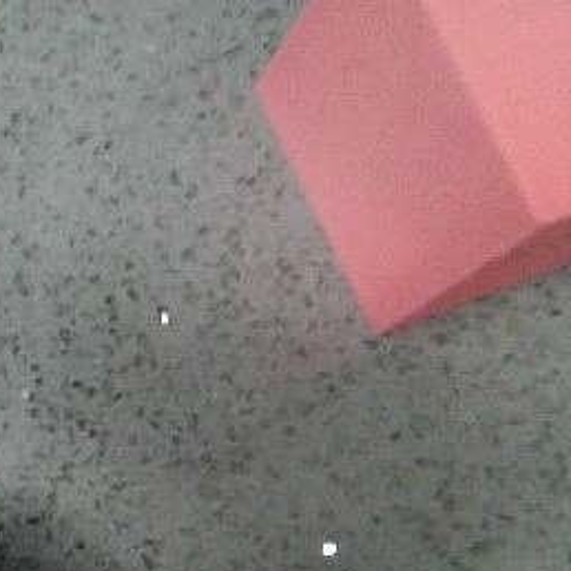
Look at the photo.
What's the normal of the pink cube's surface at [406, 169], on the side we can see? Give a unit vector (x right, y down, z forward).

x=-0.84, y=0.29, z=-0.45

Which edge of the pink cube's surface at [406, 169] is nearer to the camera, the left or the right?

the right edge

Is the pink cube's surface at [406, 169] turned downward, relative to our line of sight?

yes

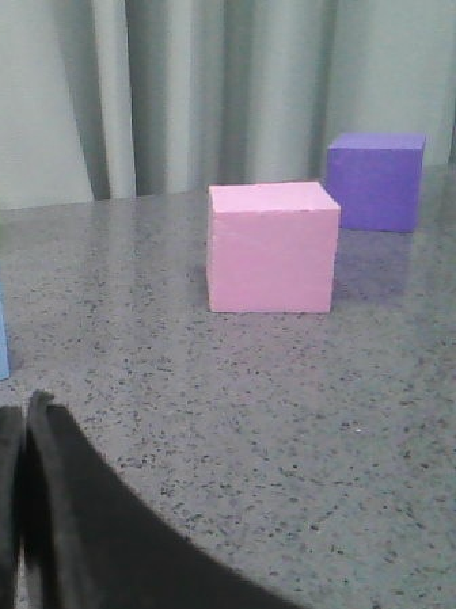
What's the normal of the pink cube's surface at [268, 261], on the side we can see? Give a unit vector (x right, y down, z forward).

x=0.04, y=0.41, z=-0.91

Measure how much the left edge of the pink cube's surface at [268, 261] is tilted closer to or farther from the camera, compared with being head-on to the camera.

closer to the camera by 6 degrees

